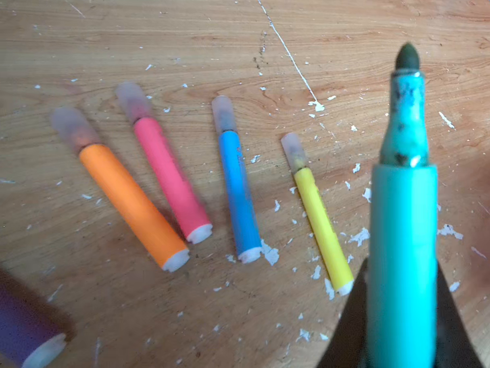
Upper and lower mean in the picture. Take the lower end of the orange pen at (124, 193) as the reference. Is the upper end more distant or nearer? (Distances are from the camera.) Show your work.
Ends: upper (59, 107); lower (179, 267)
Axis, lower to upper (right, down, forward): [-0.60, -0.73, 0.33]
Result: More distant
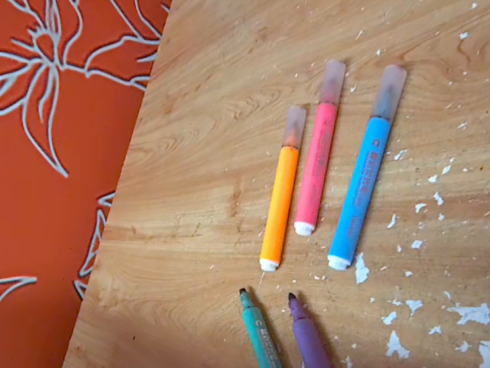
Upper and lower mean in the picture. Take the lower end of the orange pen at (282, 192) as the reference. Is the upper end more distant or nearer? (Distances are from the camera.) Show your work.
Ends: upper (299, 106); lower (267, 271)
Axis, lower to upper (right, down, forward): [0.19, -0.89, 0.42]
Result: More distant
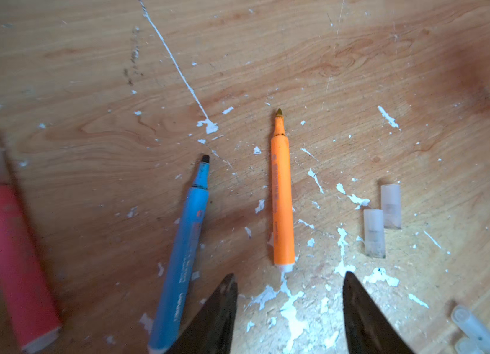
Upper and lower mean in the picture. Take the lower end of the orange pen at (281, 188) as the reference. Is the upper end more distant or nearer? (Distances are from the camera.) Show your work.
Ends: upper (279, 109); lower (284, 272)
Axis, lower to upper (right, down, forward): [0.01, -0.98, 0.22]
Result: More distant
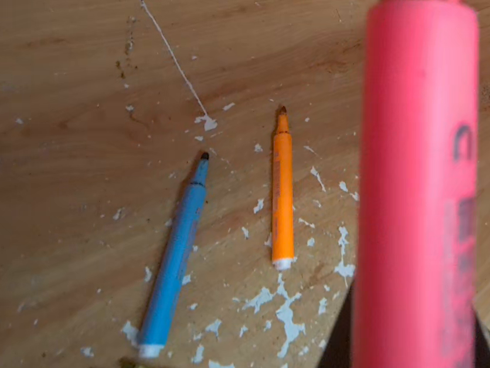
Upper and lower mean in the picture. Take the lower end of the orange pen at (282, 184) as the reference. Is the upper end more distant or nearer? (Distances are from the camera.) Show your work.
Ends: upper (282, 106); lower (282, 270)
Axis, lower to upper (right, down, forward): [0.00, -0.96, 0.28]
Result: More distant
